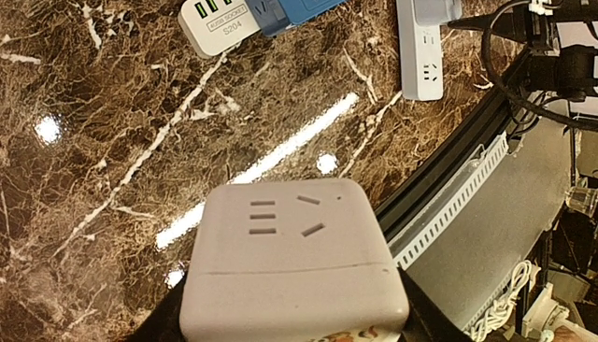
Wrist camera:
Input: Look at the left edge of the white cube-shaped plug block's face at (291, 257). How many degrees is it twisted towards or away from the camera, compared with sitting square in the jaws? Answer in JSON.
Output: {"direction": "towards", "degrees": 1}
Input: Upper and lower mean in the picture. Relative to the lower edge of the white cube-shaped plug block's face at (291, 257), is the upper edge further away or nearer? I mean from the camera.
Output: further away
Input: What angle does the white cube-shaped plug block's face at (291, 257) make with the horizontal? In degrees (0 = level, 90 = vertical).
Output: 75 degrees
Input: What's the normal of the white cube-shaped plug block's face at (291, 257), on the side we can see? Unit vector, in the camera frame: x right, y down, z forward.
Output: (0.00, -0.83, -0.55)
